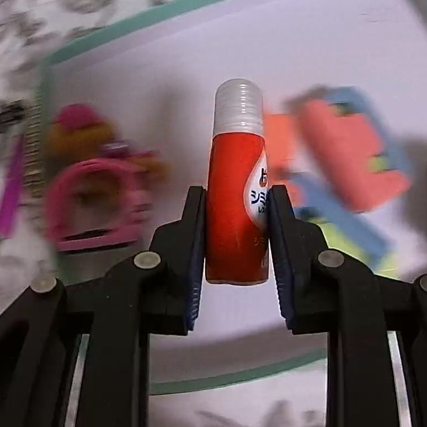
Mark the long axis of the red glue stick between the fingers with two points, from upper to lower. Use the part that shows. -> (x=237, y=79) and (x=237, y=286)
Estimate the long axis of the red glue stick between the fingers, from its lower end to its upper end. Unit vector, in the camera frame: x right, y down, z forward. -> [0.03, -0.97, 0.24]
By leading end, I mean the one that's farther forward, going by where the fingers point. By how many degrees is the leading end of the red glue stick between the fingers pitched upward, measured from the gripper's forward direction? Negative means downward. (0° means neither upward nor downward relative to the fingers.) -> 44
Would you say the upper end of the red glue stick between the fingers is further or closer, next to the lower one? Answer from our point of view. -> Further
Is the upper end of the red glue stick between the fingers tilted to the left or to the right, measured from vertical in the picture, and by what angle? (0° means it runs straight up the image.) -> 0 deg
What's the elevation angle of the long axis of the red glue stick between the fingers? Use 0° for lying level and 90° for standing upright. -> 9 deg
